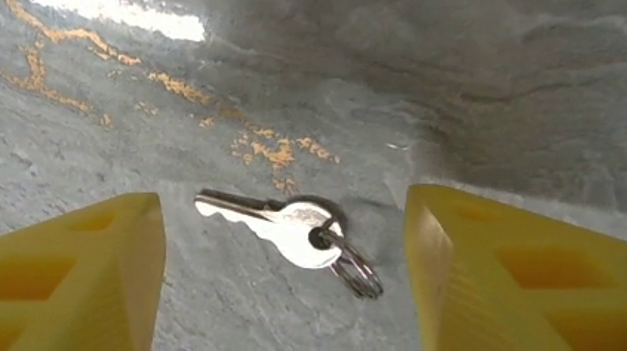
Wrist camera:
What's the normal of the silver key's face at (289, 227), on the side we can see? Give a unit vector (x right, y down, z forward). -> (-0.19, 0.58, -0.79)
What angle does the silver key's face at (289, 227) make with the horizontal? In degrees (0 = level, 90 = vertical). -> 3°.
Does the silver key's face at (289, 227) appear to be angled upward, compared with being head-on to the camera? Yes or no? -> No.
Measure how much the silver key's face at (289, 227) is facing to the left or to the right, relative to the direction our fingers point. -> Left by 14°.
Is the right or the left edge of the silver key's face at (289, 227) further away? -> Left.
